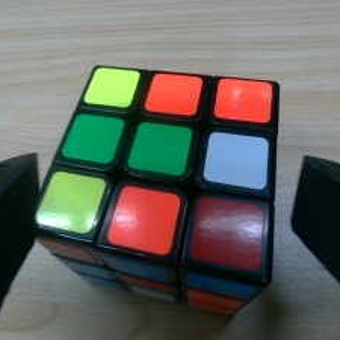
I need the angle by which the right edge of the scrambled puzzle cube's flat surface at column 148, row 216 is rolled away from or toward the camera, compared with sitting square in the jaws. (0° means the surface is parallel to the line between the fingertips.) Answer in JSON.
{"direction": "toward", "degrees": 9}

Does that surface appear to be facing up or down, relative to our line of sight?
Up.

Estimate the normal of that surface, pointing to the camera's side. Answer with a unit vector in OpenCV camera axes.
x=-0.06, y=-0.45, z=-0.89

